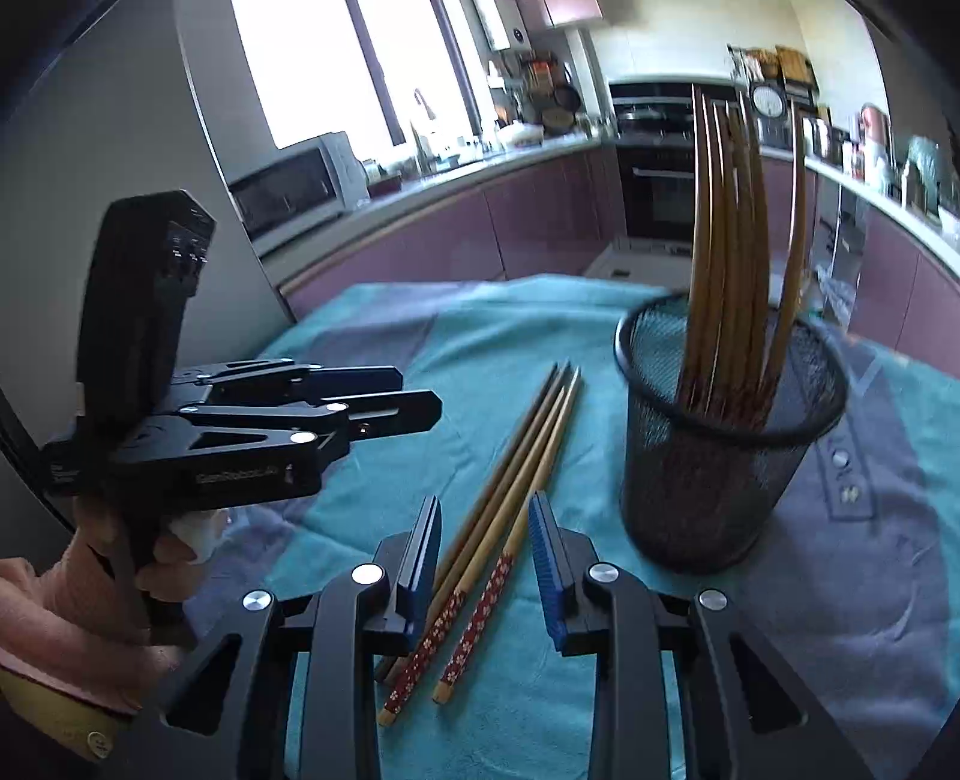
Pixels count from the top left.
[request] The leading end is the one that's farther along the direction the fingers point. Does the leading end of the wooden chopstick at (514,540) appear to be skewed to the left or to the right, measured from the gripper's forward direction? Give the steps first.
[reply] Ends: upper (580,370); lower (437,702)
Axis, lower to upper (right, down, forward): [0.41, -0.65, 0.64]
Fingers: [0.01, -0.19, 0.98]
Result: right
